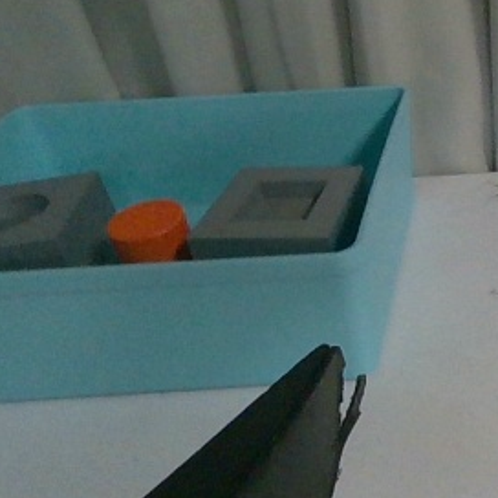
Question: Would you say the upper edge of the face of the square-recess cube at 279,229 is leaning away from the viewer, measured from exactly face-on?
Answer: yes

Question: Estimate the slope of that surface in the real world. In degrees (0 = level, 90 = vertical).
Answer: 0°

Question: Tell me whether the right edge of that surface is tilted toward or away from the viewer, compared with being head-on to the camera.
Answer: toward the viewer

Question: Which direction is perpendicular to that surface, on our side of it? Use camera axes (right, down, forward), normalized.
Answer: x=-0.23, y=-0.81, z=-0.54

